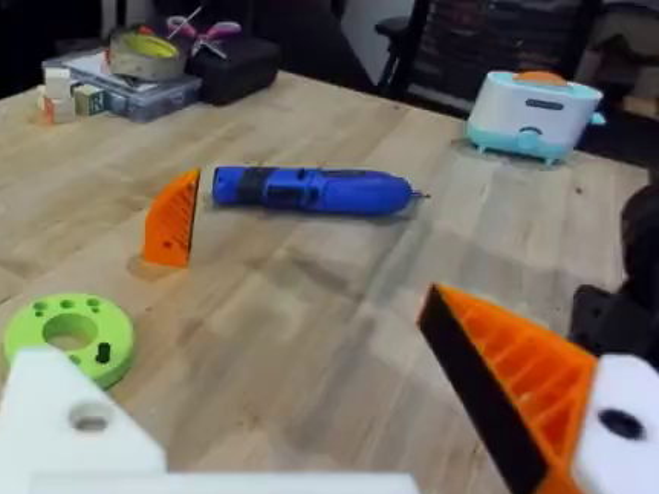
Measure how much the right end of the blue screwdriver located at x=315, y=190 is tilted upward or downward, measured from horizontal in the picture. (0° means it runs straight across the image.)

4 deg down

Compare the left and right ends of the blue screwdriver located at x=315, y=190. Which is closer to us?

Left

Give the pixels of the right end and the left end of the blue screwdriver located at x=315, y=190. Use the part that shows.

x=426, y=199 and x=213, y=183

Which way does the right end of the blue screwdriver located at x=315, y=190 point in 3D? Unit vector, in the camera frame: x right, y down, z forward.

(0.97, 0.09, 0.25)

